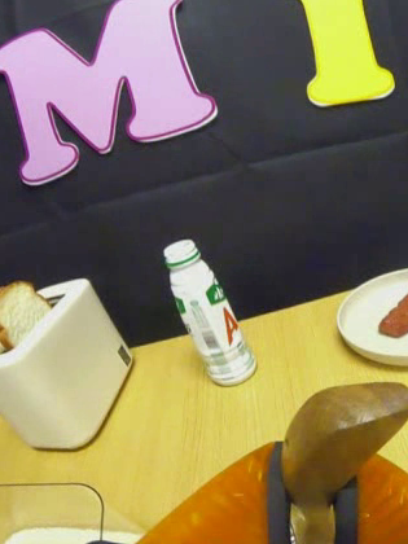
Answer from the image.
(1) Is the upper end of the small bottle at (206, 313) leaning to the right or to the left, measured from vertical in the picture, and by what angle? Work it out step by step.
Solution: Ends: upper (175, 242); lower (241, 383)
Result: Left by 25°.
